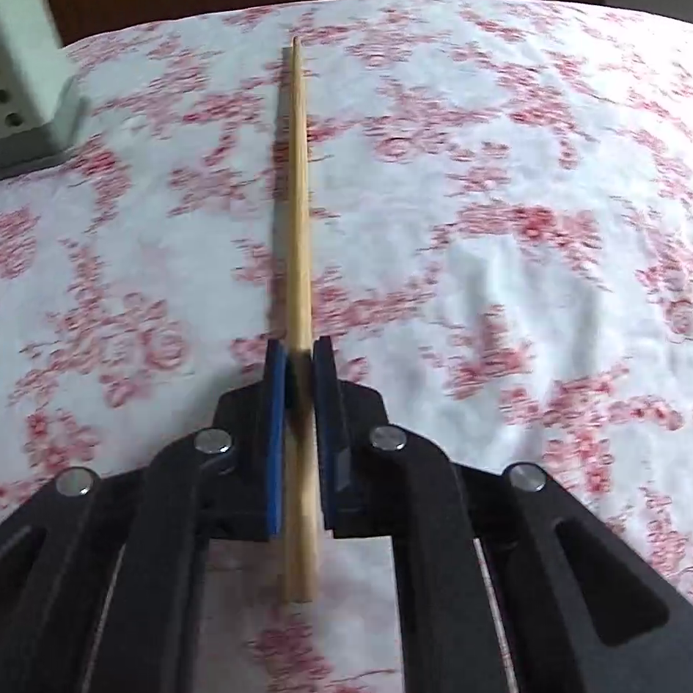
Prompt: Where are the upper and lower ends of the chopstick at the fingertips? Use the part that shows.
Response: (297,37) and (302,601)

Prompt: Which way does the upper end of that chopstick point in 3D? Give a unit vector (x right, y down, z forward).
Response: x=-0.06, y=-0.90, z=0.42

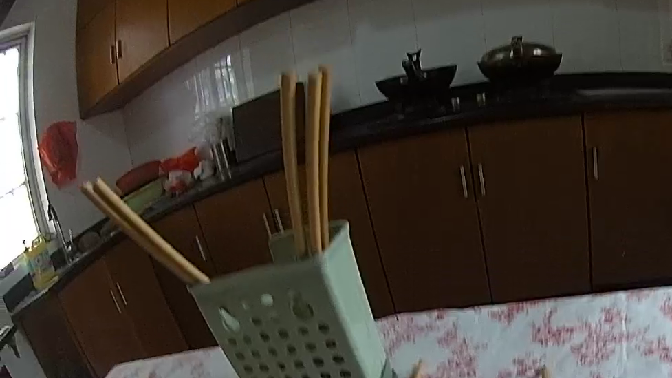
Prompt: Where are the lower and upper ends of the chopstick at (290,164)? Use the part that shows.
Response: (302,256) and (287,71)

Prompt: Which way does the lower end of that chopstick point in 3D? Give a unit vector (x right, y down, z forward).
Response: x=0.05, y=0.78, z=0.62

